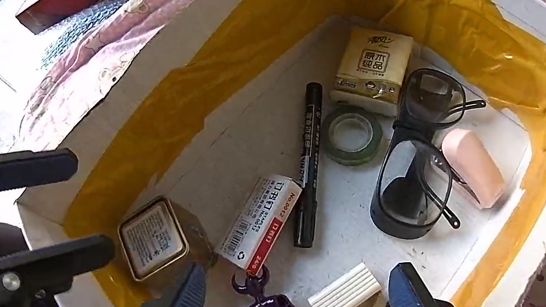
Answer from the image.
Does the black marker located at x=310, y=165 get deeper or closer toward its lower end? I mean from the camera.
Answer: closer
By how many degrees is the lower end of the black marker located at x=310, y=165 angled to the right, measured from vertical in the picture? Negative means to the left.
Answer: -4
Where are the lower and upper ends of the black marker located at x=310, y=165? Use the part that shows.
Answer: x=303, y=248 and x=316, y=82
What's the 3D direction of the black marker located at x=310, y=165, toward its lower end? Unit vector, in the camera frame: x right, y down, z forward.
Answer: [-0.11, 0.91, -0.40]
